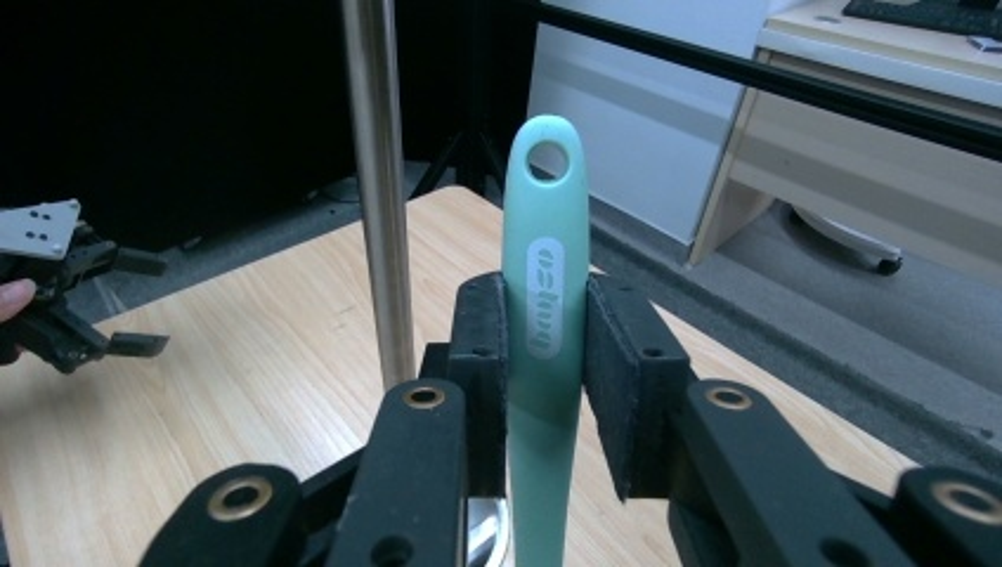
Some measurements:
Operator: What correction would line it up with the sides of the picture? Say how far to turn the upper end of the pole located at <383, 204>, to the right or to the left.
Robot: turn it to the right by 5 degrees
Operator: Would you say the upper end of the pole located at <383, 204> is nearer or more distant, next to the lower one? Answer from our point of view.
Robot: nearer
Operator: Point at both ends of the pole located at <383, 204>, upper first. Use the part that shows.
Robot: <364, 0> and <401, 387>
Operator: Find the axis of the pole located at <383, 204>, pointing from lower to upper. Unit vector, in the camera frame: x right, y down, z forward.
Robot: x=0.06, y=-0.78, z=-0.62
